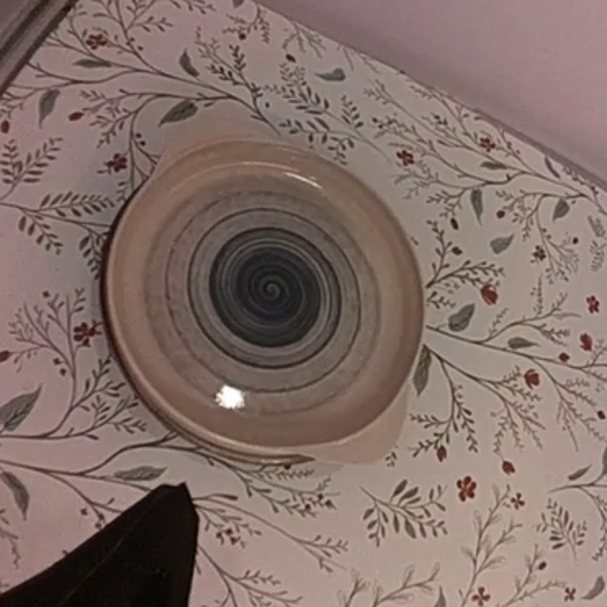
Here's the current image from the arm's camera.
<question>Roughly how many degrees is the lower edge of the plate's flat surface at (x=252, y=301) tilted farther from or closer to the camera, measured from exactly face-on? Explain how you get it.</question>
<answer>Normal (right, down, forward): [0.30, -0.30, -0.91]
Result: closer to the camera by 18°</answer>
